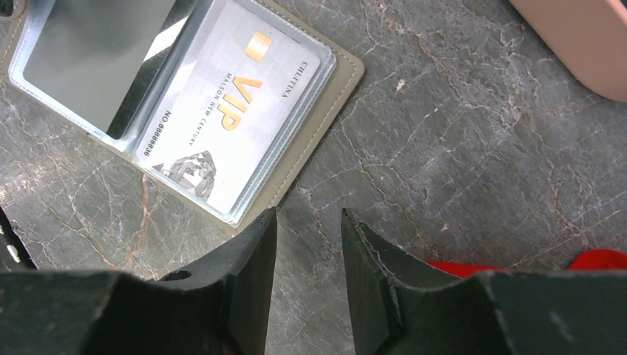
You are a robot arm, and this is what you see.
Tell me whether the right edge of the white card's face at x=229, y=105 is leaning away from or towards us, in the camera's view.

towards

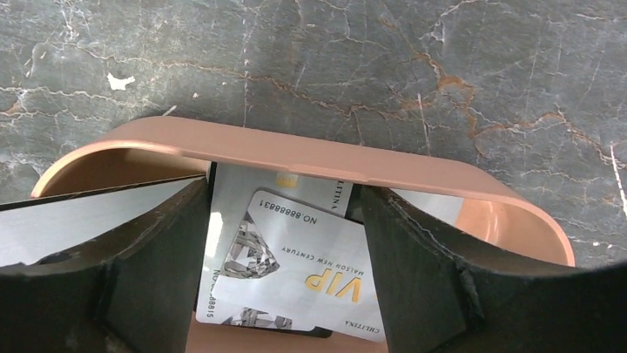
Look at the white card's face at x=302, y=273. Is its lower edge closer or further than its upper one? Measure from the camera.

further

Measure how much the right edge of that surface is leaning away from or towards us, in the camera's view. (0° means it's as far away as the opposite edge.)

away by 5 degrees

